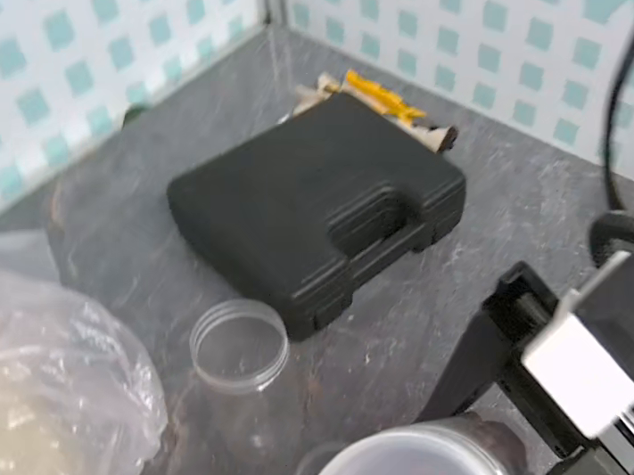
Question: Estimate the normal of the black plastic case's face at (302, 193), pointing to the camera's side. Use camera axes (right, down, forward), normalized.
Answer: x=-0.07, y=-0.71, z=-0.70

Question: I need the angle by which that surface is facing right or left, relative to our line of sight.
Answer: Left by 7°.

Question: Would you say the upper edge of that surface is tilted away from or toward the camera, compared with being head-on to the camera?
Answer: Away from the camera.

